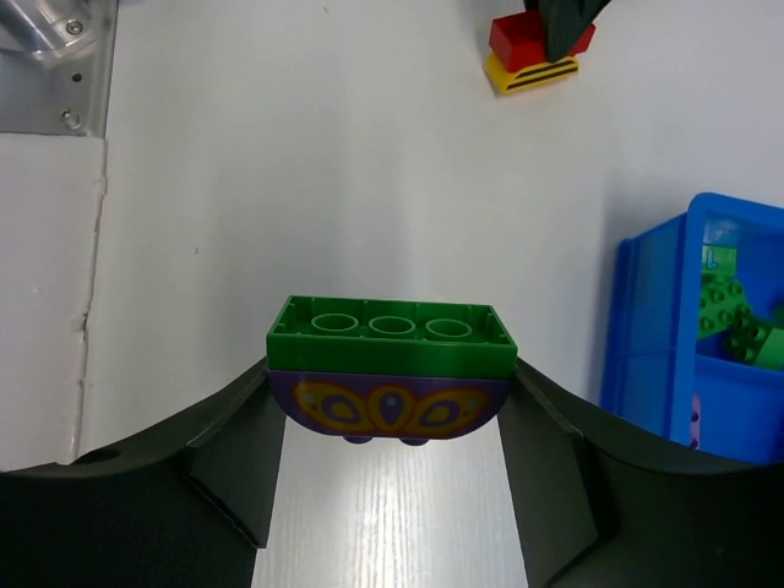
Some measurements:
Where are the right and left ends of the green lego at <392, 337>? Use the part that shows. <516, 342> and <267, 332>
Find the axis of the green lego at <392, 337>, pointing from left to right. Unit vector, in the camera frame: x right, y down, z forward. (1.00, 0.04, 0.04)
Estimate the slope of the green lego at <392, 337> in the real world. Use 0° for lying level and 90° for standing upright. 3 deg.
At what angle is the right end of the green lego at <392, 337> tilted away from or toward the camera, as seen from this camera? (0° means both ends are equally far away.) Away from the camera by 3 deg.
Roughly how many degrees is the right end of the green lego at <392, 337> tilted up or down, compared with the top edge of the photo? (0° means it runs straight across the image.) Down by 2 deg.
